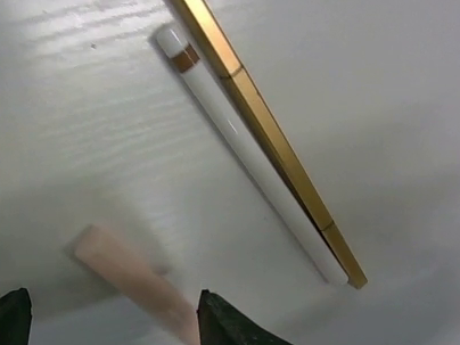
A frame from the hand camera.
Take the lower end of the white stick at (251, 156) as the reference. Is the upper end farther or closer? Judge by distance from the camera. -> closer
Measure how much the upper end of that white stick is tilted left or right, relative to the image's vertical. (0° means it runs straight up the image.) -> 35° left
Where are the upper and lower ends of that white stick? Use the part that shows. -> (161, 28) and (340, 285)
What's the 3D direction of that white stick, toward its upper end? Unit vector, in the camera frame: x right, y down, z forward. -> (-0.52, -0.70, -0.48)
